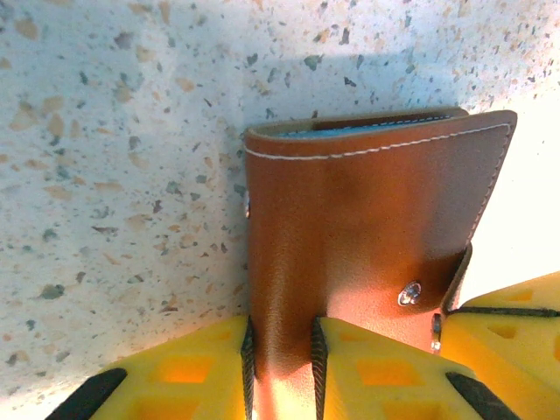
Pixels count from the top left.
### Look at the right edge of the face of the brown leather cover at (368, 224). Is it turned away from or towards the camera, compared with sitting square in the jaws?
away

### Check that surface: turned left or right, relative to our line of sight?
right

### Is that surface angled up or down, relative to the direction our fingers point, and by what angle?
3° down

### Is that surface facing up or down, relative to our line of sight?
down

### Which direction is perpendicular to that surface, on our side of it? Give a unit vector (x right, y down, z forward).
x=0.47, y=0.44, z=-0.77

